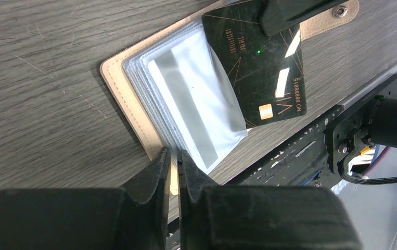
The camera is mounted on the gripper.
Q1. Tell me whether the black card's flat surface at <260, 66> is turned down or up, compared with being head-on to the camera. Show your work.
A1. Normal (right, down, forward): [-0.06, 0.47, -0.88]
Result: Down.

